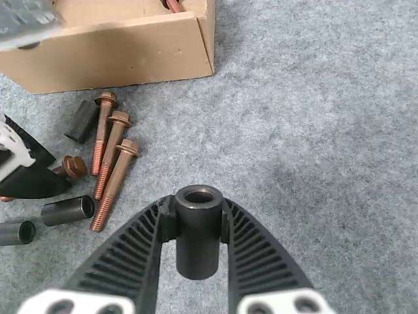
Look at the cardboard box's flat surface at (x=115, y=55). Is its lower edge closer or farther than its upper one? Farther
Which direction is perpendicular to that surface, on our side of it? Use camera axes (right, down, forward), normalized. (-0.02, 0.93, -0.37)
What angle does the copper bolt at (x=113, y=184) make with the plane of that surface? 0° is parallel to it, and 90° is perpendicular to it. 70 degrees
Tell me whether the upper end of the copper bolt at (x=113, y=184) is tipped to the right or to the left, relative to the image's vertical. To the right
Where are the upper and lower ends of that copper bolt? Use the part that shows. (x=131, y=140) and (x=94, y=231)
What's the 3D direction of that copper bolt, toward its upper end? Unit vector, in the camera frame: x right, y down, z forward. (0.32, -0.93, 0.19)
